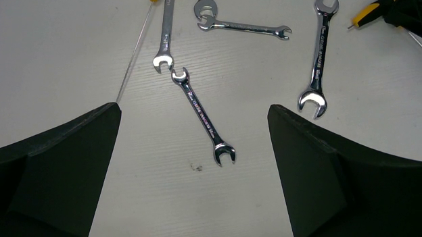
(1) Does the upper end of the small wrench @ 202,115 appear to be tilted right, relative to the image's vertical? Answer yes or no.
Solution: No
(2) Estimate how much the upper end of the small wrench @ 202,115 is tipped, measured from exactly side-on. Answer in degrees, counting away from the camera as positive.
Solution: 7
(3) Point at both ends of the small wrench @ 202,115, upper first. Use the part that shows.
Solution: 175,68 and 230,165
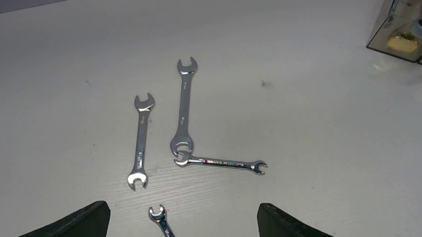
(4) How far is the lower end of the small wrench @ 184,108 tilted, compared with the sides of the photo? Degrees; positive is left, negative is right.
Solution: 4
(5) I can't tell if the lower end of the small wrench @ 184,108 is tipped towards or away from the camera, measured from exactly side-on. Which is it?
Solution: Towards
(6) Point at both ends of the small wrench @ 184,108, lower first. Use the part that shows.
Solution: 180,156 and 188,57
